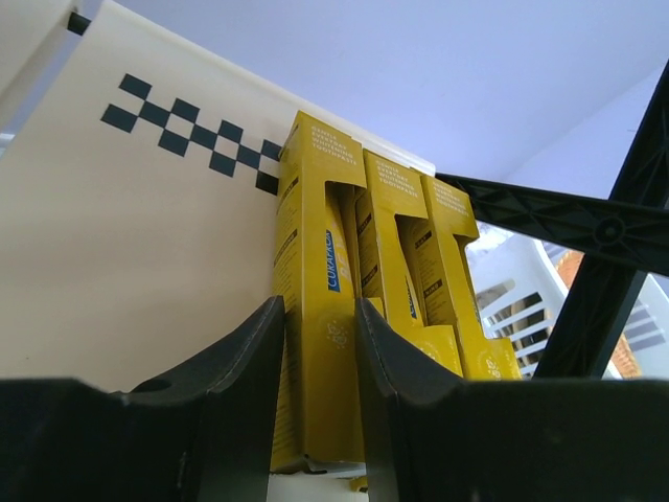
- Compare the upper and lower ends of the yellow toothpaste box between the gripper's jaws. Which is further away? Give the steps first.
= Ends: upper (316,112); lower (317,470)
Axis, lower to upper (right, down, forward): x=-0.03, y=-0.79, z=0.62
Result: upper
